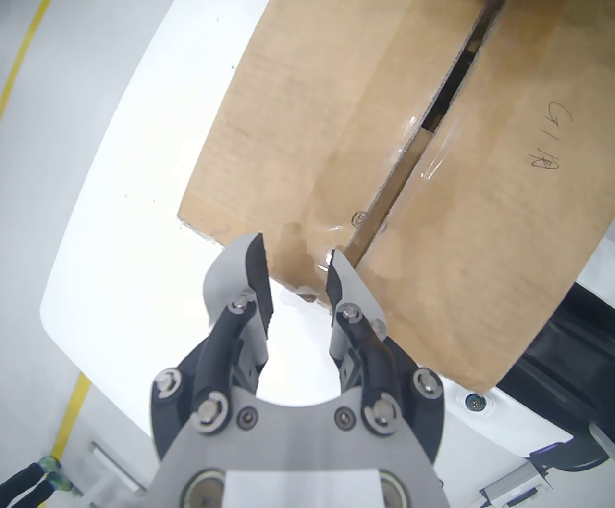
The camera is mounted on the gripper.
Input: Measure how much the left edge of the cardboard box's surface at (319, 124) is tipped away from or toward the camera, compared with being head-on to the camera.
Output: 9 deg away from the camera.
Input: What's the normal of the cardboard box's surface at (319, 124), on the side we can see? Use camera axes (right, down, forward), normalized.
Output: (-0.19, 0.10, -0.98)
